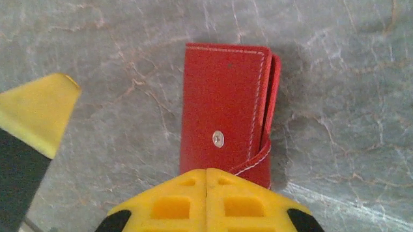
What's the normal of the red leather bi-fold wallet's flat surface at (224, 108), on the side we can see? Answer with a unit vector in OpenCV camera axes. x=-0.67, y=0.16, z=-0.72
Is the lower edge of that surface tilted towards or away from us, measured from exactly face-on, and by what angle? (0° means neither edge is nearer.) Away by 10 degrees
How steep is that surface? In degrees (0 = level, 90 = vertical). 10 degrees
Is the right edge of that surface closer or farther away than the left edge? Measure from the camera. Closer
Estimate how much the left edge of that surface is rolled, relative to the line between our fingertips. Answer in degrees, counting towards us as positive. -42
